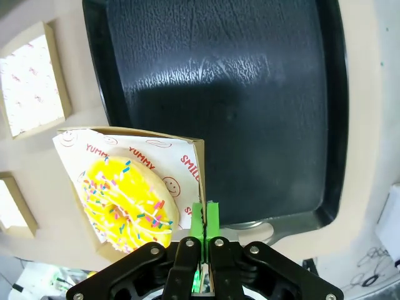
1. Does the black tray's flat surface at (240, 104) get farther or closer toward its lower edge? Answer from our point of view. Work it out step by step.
Normal (right, down, forward): [-0.06, 0.38, -0.92]
Result: farther
